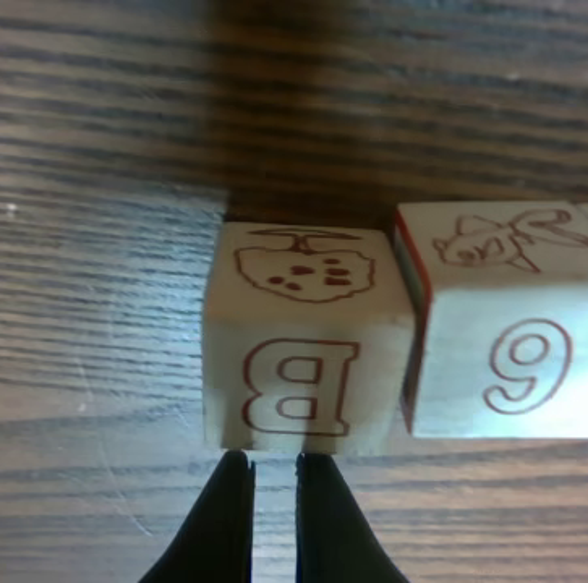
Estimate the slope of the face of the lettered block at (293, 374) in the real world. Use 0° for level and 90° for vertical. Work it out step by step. Normal (right, down, forward): [0.04, 0.48, -0.88]
Up: [0.01, 0.52, -0.85]
Result: 3°
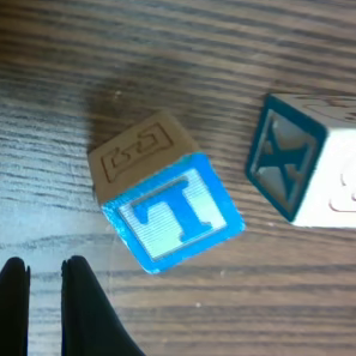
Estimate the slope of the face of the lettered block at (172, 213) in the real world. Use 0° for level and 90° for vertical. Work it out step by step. Normal (right, down, forward): [0.26, 0.45, -0.86]
Up: [0.29, 0.50, -0.82]
Result: 4°
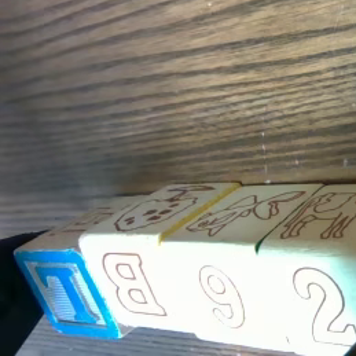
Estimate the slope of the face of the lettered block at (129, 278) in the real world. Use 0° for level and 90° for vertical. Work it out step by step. Normal (right, down, forward): [-0.72, 0.39, -0.57]
Up: [-0.71, 0.43, -0.56]
Result: 3°
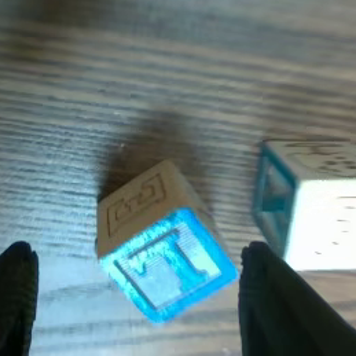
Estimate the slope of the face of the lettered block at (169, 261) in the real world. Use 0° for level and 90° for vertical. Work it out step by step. Normal (right, down, forward): [0.14, 0.45, -0.88]
Up: [0.16, 0.46, -0.87]
Result: 2°
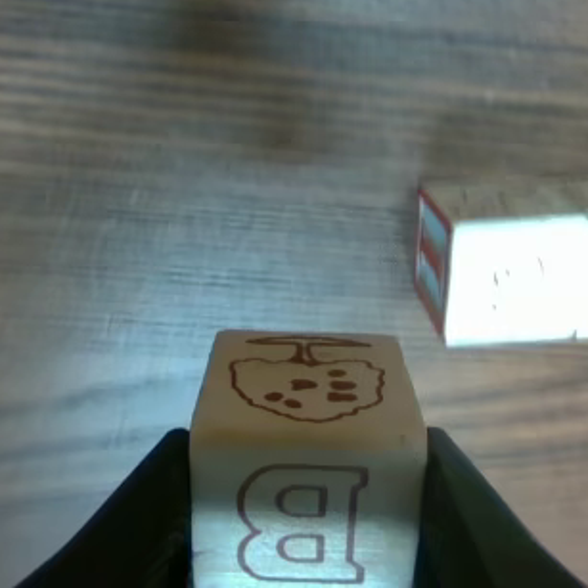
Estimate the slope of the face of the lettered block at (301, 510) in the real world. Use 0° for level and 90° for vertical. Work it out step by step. Normal (right, down, forward): [-0.03, 0.30, -0.95]
Up: [0.07, 0.46, -0.88]
Result: 12°
